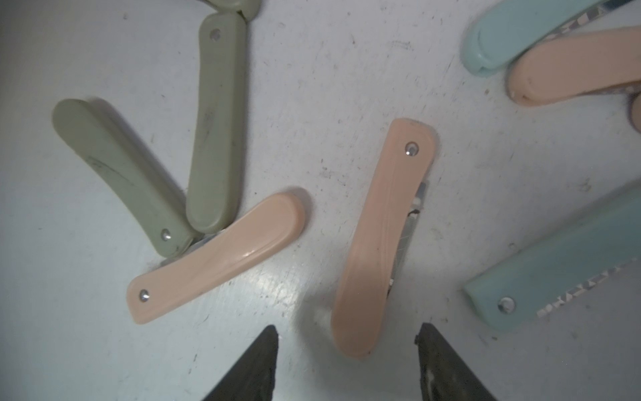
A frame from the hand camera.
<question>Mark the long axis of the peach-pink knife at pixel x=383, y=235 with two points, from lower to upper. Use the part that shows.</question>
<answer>x=345, y=354 and x=420, y=121</answer>
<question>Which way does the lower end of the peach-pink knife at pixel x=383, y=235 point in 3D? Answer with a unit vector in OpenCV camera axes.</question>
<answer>x=-0.34, y=0.94, z=-0.05</answer>
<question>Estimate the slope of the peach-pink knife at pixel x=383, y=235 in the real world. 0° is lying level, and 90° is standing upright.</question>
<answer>3 degrees</answer>
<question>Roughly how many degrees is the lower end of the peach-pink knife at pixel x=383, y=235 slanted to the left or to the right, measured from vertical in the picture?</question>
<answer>18 degrees left</answer>
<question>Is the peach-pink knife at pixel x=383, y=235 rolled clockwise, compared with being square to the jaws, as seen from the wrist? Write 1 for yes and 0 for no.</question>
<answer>1</answer>
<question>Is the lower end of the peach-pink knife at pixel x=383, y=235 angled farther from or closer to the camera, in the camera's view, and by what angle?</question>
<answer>0 degrees</answer>
